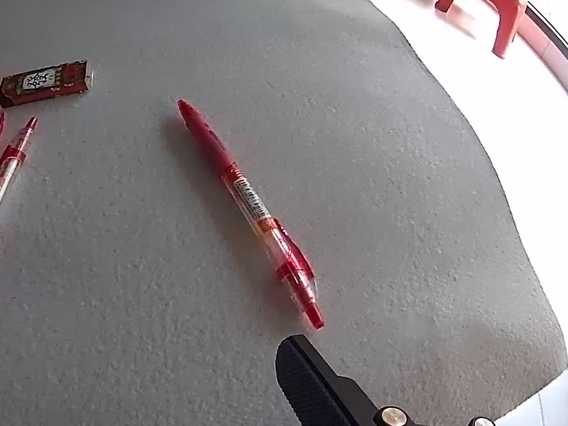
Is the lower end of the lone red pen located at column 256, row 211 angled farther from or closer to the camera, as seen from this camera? Closer
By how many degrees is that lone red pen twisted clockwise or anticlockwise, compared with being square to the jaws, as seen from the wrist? 30° anticlockwise
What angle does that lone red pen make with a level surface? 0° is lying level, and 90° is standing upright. 0°
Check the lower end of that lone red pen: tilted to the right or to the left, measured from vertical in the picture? Right
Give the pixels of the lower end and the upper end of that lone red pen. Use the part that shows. column 323, row 326 and column 178, row 101
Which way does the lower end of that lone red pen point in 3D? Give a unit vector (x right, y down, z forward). [0.54, 0.79, -0.29]
